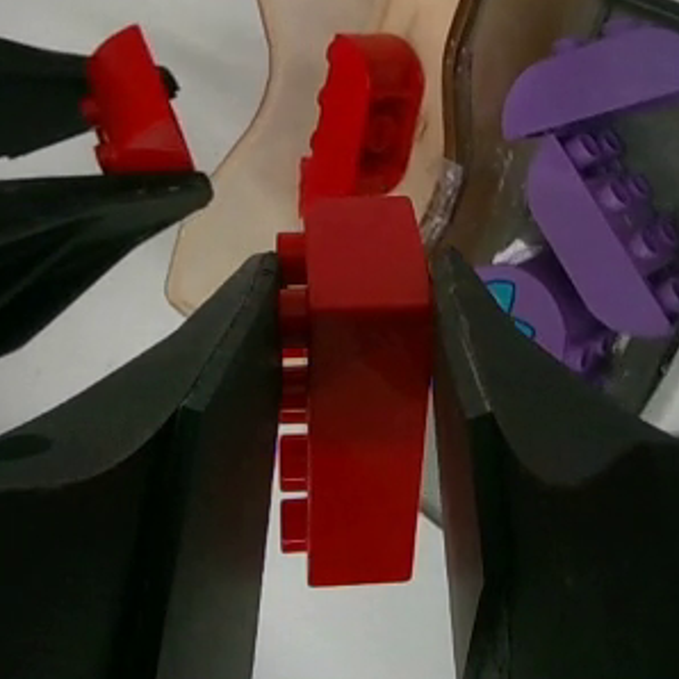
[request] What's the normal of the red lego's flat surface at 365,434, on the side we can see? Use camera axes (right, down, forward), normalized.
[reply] [0.08, 0.64, -0.77]
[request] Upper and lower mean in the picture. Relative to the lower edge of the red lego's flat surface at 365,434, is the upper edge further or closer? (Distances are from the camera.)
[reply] Closer
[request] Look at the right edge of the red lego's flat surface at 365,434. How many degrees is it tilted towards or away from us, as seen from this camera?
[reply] Away by 9 degrees
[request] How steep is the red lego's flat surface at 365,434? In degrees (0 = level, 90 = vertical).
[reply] 48 degrees
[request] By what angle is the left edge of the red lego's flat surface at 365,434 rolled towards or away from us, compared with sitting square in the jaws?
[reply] Towards by 7 degrees
